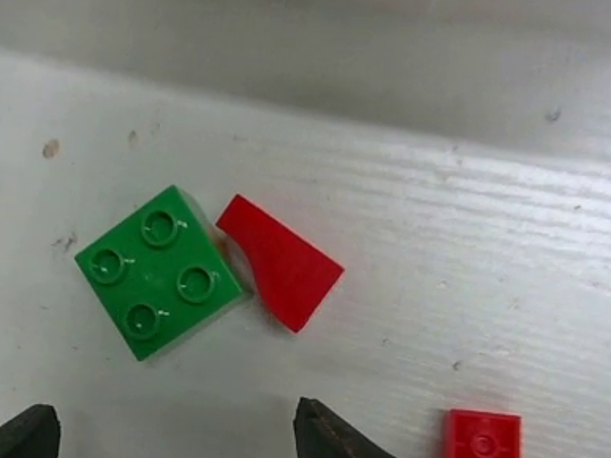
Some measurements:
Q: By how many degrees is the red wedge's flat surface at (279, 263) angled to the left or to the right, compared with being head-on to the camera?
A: left by 7°
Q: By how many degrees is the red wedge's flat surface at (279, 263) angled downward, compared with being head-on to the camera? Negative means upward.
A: -4
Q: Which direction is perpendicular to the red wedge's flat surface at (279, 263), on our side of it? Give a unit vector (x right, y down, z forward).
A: [-0.09, -0.12, -0.99]
